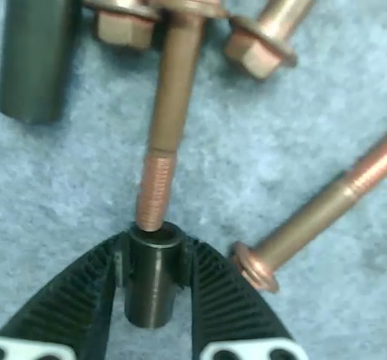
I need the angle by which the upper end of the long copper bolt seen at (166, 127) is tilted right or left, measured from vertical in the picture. 10 degrees right.
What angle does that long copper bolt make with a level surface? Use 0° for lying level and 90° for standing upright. 1 degree.
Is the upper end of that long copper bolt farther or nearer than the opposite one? Nearer.
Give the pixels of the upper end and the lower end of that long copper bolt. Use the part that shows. (186, 12) and (147, 231)
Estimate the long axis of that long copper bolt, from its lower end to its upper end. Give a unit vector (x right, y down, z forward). (0.20, -0.89, -0.41)
